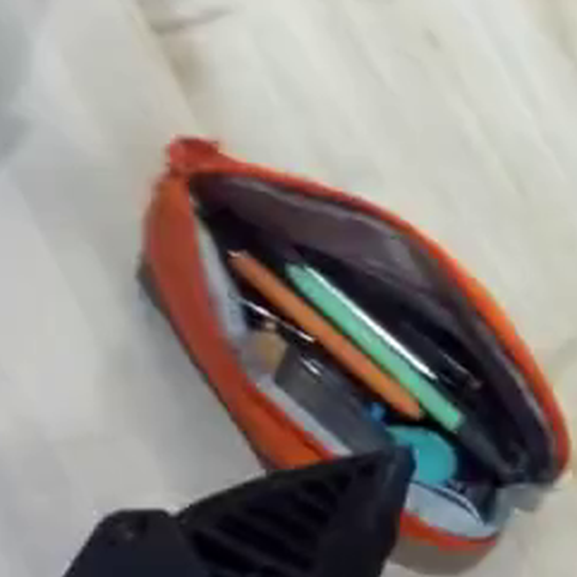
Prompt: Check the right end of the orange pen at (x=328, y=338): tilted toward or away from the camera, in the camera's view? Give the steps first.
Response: Ends: right (x=420, y=417); left (x=230, y=252)
Axis, left to right (right, down, forward): (0.72, 0.66, -0.22)
Result: Toward.

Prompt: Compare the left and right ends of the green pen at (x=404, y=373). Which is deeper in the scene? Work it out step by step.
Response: Ends: left (x=290, y=264); right (x=512, y=476)
Axis, right to left (right, down, forward): (-0.67, -0.68, 0.30)
Result: Left.

